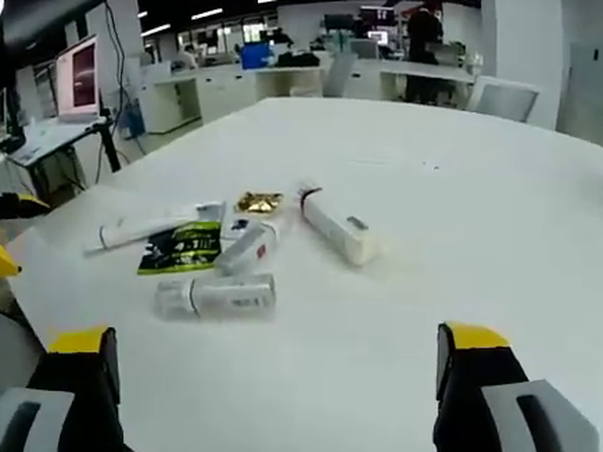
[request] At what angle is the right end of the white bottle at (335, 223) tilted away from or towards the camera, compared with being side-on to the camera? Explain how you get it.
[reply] Ends: right (372, 260); left (299, 187)
Axis, left to right (right, down, forward): x=0.45, y=0.53, z=-0.72
Result: 43 deg towards.
